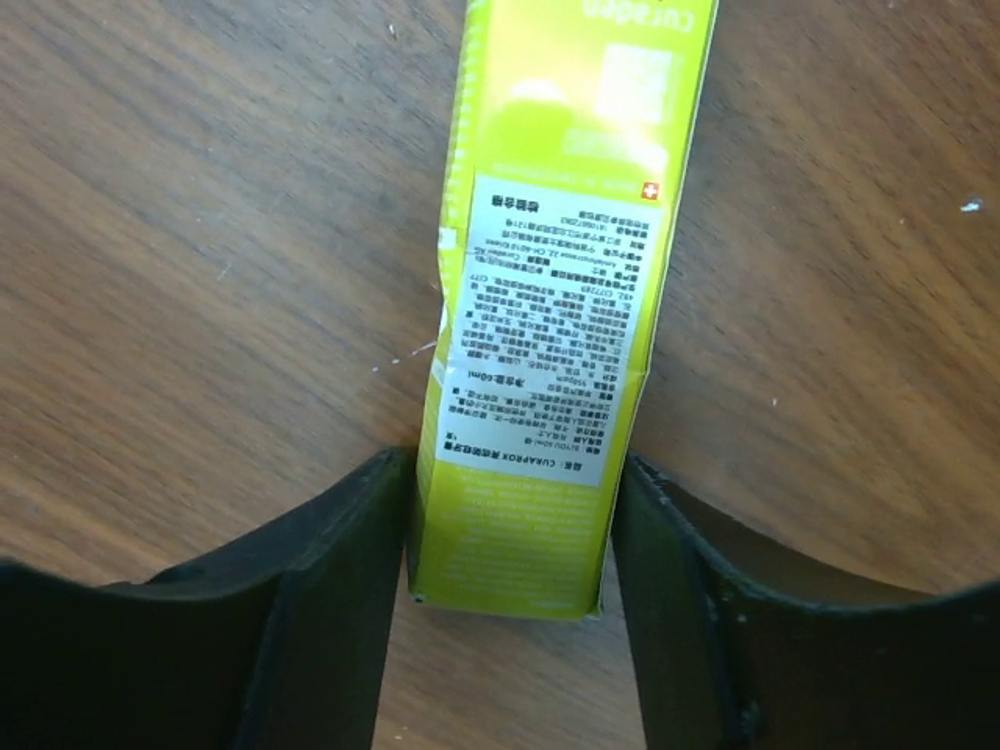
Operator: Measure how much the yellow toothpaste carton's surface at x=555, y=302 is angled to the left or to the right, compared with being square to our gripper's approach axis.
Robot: 0°
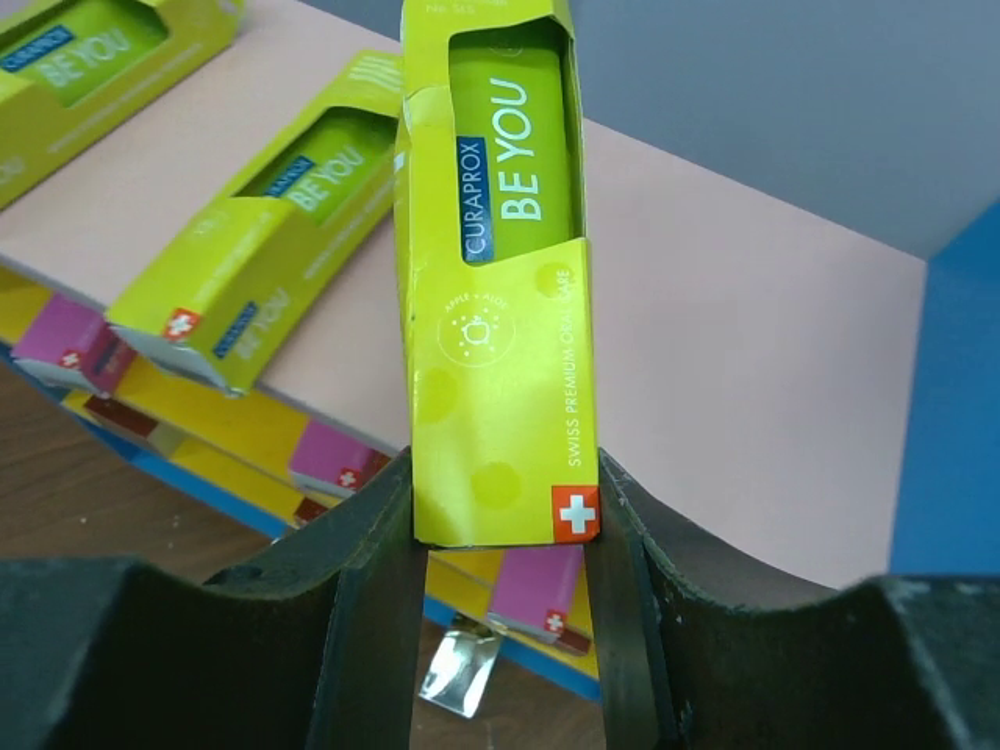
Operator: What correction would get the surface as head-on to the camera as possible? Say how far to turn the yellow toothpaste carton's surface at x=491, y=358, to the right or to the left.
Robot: turn it to the right by 1°
